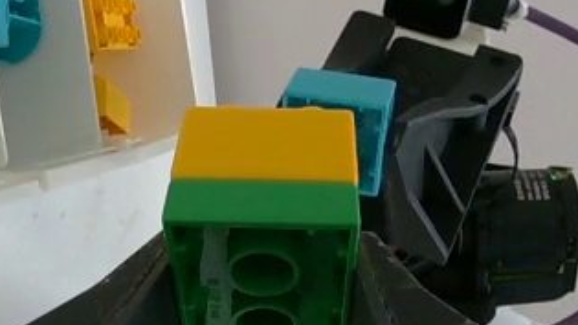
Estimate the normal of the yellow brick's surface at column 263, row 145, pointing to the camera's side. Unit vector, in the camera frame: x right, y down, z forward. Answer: [0.00, -0.73, -0.69]
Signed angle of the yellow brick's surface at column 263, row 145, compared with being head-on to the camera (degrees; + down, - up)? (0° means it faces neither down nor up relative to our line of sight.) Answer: -48
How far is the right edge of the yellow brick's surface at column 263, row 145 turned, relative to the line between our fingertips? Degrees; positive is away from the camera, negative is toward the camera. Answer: 1
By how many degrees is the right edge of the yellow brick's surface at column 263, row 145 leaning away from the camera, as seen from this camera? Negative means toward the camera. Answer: -2
